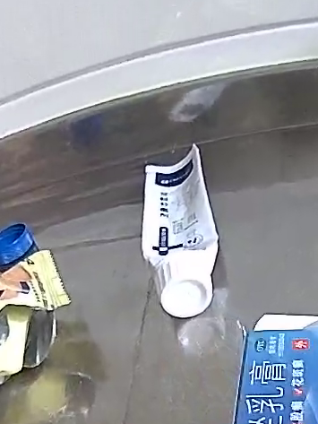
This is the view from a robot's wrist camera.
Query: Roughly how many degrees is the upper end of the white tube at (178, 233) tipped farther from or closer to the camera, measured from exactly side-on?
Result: 67° farther.
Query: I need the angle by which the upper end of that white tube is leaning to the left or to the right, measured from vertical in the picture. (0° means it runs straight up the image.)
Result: 5° left.
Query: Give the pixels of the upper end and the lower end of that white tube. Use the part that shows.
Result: (171, 148) and (187, 319)
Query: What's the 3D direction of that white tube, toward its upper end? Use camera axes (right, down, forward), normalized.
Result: [-0.02, -0.40, 0.92]
